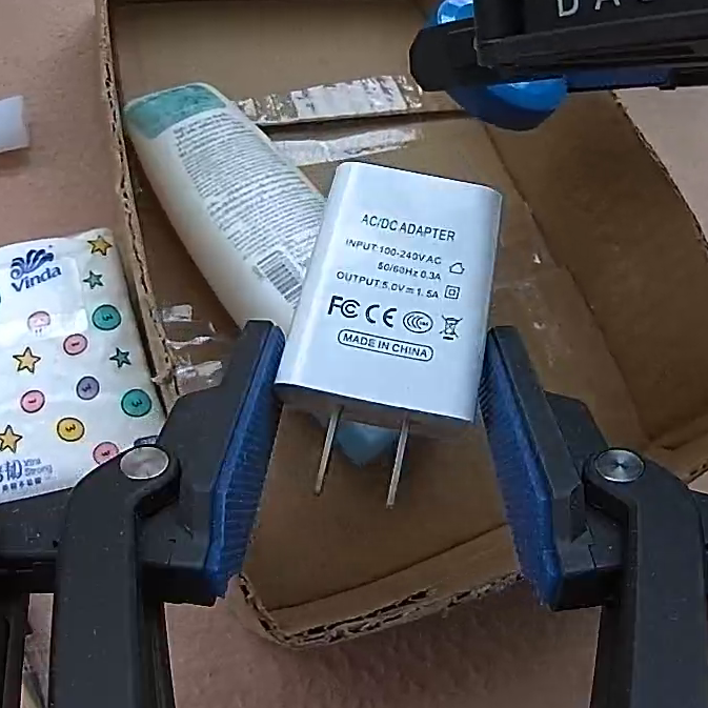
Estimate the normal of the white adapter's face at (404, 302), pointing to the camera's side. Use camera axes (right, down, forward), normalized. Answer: x=0.03, y=-0.33, z=-0.94
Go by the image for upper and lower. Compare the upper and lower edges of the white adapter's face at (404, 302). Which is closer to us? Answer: lower
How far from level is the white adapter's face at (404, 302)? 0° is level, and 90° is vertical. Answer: 14°
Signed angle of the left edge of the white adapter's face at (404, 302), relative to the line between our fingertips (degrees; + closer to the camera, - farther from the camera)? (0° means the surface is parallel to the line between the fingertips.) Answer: 3
